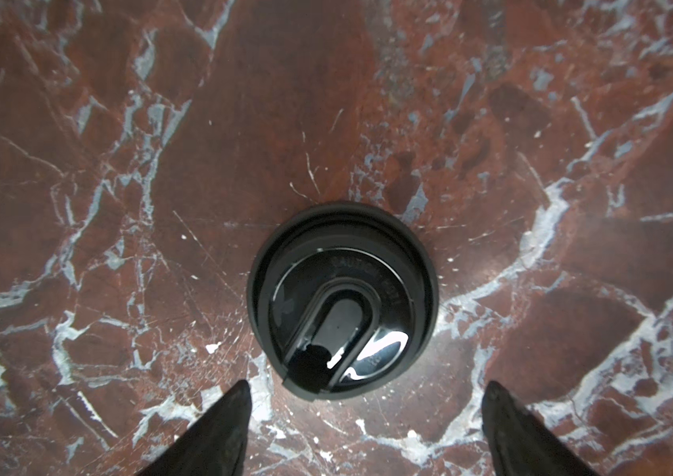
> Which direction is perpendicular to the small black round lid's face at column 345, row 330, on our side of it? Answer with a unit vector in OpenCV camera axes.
[-0.09, 0.19, -0.98]
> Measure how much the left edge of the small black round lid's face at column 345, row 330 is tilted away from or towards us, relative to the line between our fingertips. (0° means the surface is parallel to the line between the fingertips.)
1 deg towards us
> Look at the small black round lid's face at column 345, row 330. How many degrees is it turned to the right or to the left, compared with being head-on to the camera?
3 deg to the left
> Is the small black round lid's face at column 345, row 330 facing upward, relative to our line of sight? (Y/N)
N
